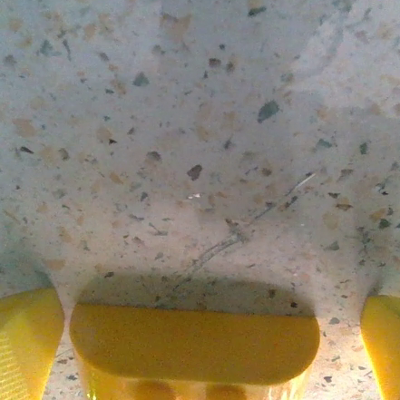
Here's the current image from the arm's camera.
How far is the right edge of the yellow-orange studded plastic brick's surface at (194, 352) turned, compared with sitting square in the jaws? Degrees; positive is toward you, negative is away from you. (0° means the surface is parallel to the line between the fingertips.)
-4
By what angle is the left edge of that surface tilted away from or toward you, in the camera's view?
Toward me by 2°.
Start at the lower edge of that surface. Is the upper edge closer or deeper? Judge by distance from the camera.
Deeper.
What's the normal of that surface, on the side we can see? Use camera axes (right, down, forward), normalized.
(0.05, -0.82, -0.57)
